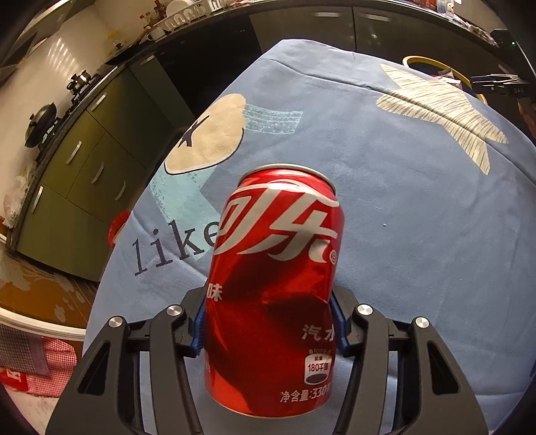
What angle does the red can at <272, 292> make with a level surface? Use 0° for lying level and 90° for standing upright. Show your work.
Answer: Ends: upper <278, 164>; lower <262, 417>
Axis, lower to upper (right, down, forward): [0.06, -0.97, 0.23]
Up: [-0.21, -0.41, -0.89]
Result: 10 degrees.
